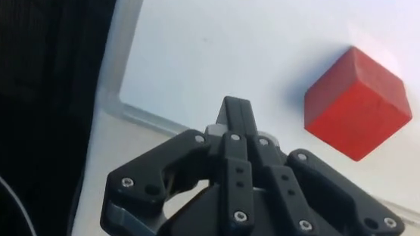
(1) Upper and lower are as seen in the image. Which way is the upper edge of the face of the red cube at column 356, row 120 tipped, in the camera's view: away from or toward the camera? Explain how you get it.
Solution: Normal (right, down, forward): [-0.17, 0.54, -0.83]
Result: toward
